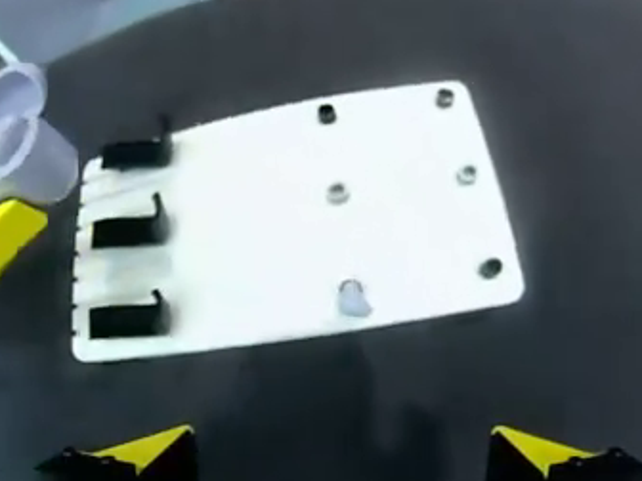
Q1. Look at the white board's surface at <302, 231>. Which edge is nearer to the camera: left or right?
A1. The right edge.

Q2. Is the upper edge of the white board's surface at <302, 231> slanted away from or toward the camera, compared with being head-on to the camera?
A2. Away from the camera.

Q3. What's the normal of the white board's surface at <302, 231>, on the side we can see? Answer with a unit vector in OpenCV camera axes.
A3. (-0.17, -0.32, -0.93)

